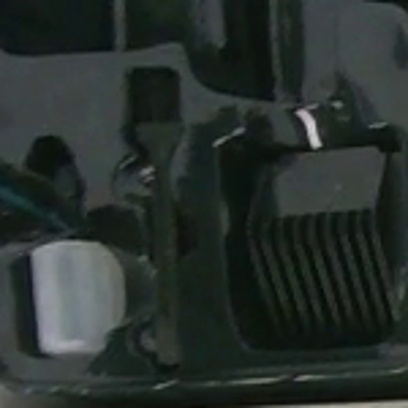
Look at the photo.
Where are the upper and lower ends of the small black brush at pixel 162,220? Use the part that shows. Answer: 154,66 and 170,365
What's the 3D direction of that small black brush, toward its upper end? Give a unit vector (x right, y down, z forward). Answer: (0.01, -0.97, 0.25)
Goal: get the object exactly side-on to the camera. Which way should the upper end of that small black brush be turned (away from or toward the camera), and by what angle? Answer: Turn it toward the camera by 14 degrees
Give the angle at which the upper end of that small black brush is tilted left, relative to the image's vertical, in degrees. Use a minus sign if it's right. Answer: 3
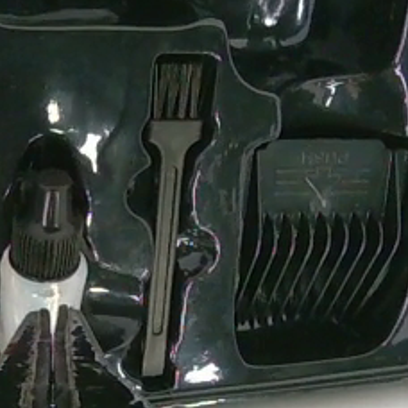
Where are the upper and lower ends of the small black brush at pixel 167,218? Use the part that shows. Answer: 182,56 and 152,377
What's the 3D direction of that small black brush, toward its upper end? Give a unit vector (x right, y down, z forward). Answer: (0.10, -0.95, -0.30)
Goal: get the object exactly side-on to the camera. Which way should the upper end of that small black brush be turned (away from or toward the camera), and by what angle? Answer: Turn it away from the camera by 20 degrees
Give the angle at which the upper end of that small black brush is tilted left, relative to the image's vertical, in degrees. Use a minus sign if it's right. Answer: -5
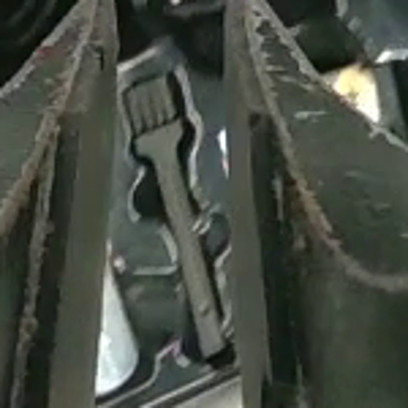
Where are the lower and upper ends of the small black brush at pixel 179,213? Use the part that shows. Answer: 216,355 and 144,80
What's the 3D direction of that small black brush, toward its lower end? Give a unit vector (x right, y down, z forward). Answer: (0.22, 0.83, 0.52)
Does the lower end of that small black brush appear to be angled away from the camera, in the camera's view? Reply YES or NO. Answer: YES
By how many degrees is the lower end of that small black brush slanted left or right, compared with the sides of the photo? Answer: Right by 15 degrees
